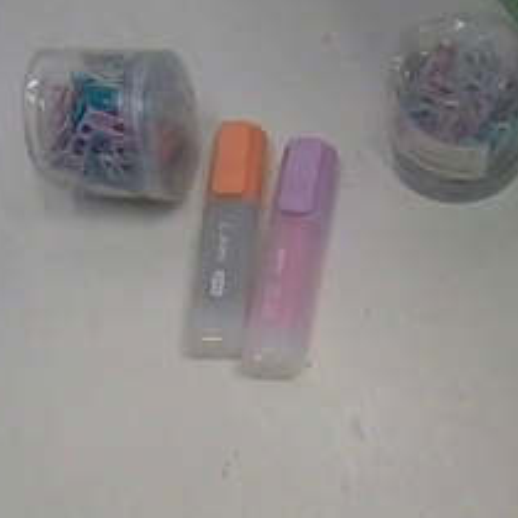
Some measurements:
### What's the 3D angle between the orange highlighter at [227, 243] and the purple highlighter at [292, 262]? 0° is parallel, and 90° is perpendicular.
4 degrees

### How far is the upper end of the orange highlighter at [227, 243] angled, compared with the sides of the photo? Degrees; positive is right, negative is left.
8

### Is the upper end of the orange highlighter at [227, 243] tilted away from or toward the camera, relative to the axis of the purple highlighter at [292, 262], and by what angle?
away from the camera by 1 degree

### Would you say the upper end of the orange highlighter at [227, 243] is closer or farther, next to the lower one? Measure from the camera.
farther

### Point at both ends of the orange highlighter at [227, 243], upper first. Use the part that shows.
[244, 121] and [212, 359]

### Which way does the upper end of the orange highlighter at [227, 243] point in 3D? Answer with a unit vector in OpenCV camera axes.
[0.12, -0.81, 0.58]

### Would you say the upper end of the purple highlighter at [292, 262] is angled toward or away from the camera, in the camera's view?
away from the camera

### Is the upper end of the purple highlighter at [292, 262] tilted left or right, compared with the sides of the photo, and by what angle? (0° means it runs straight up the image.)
right by 11 degrees

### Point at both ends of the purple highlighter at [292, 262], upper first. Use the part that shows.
[315, 139] and [270, 380]

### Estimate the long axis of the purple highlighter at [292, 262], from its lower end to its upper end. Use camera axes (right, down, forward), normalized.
[0.18, -0.80, 0.57]

